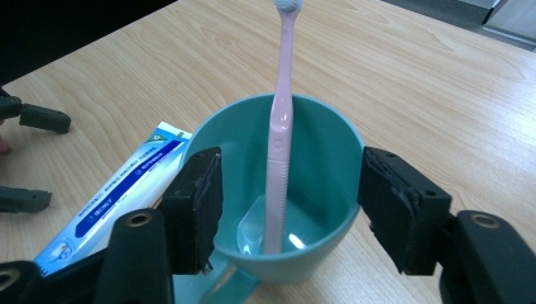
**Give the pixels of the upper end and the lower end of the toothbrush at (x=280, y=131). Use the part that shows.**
(x=290, y=0) and (x=271, y=254)

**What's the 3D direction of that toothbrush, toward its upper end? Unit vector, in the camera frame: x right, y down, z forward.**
x=0.06, y=-0.97, z=-0.24

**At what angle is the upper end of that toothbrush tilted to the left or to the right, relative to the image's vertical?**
right by 4 degrees

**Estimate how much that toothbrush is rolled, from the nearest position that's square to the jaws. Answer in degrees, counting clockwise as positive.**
3

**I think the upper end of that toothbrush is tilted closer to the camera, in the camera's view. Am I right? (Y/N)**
Y

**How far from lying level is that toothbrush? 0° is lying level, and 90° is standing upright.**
48 degrees

